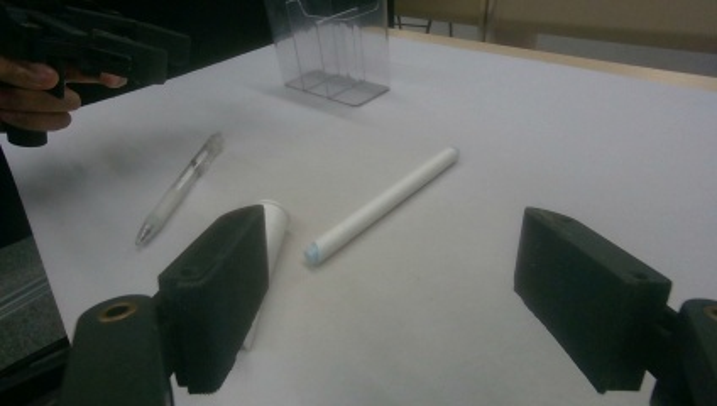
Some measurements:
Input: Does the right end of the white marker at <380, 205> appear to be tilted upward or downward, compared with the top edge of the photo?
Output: upward
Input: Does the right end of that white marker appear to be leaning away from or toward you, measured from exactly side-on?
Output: away from me
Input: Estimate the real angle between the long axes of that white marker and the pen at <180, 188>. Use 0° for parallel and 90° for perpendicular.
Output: 38°
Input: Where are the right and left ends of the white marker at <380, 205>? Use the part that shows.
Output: <457, 150> and <305, 259>
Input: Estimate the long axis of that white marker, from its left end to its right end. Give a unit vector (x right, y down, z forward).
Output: [0.71, -0.49, 0.50]
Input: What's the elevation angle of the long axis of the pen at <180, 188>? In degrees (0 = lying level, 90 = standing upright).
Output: 2°
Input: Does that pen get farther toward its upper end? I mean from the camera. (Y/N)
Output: Y
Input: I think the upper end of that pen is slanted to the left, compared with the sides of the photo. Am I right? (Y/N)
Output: N
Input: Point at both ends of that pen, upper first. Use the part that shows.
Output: <221, 135> and <136, 245>
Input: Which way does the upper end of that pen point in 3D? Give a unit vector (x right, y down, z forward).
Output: [0.14, -0.66, 0.74]
